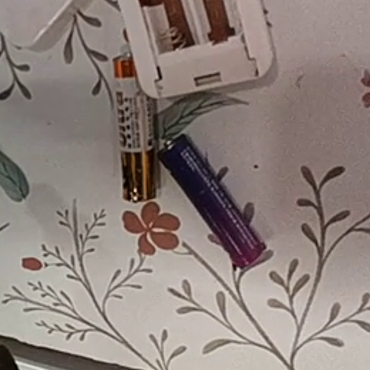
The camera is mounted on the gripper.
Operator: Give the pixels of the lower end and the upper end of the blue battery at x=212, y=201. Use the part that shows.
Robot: x=254, y=261 and x=168, y=142
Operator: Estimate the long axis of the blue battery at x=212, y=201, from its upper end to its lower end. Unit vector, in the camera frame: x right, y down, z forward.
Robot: (0.61, 0.78, 0.15)
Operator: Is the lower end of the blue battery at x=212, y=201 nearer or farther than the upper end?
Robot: Farther.
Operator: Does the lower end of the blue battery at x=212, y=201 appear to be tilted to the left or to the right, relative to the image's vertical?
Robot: Right.
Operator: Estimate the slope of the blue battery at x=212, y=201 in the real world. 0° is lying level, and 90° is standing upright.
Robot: 0 degrees.
